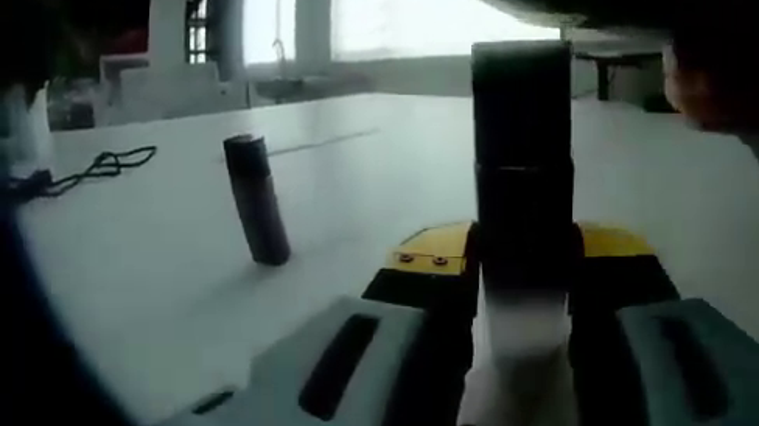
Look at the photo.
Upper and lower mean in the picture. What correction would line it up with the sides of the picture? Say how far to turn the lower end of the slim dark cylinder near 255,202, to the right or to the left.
Turn it 14° left.
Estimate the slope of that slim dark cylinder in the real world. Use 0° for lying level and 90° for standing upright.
80°.
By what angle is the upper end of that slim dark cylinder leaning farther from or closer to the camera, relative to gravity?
10° closer.
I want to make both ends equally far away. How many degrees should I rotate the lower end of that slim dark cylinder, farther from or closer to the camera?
Turn it 32° closer to the camera.
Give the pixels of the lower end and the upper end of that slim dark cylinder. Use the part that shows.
275,266 and 242,135
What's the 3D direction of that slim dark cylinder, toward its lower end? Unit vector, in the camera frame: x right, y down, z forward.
(0.05, 0.82, 0.56)
